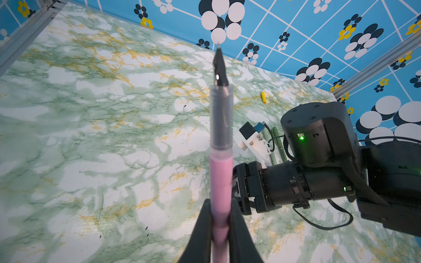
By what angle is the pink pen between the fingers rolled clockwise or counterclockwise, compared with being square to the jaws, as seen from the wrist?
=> 0 degrees.
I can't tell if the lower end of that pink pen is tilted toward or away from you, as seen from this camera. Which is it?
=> Away.
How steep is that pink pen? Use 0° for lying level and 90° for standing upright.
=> 43 degrees.
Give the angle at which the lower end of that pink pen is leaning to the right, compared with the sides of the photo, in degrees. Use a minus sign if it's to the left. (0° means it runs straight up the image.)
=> 0
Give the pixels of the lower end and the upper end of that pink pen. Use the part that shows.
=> (220, 262) and (221, 46)
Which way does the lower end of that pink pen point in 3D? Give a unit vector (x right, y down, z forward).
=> x=0.02, y=0.95, z=0.32
